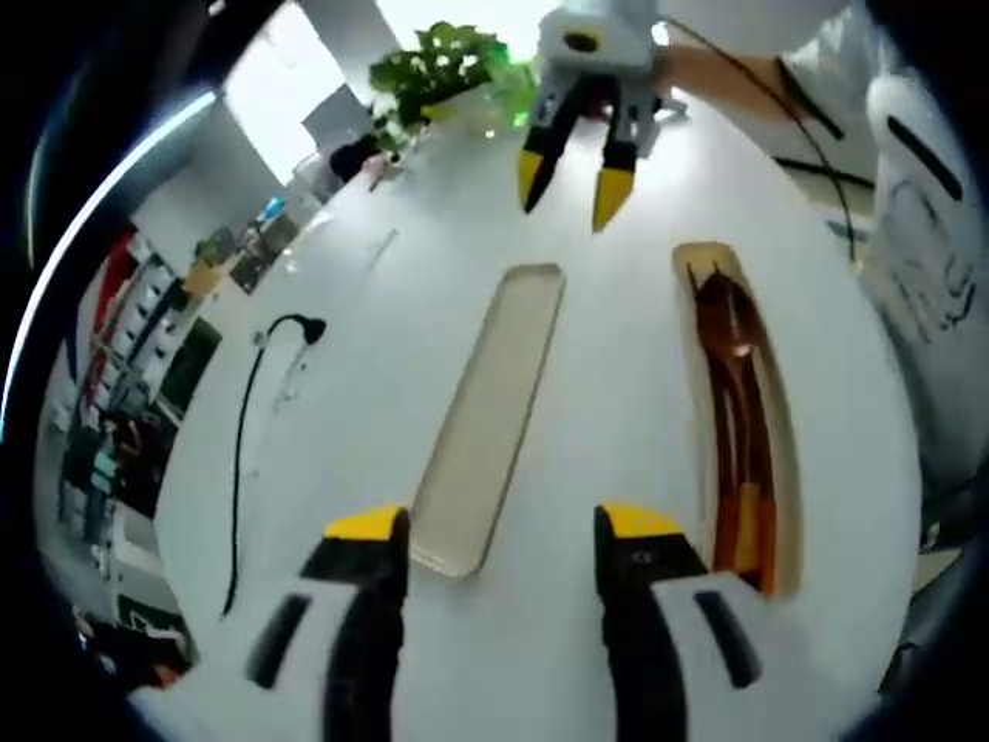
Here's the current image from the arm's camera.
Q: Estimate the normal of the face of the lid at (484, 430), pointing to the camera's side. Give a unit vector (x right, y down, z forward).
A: x=-0.37, y=-0.53, z=-0.76
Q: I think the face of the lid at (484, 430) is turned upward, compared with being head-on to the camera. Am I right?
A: yes
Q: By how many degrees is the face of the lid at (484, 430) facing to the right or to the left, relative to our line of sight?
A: 25 deg left
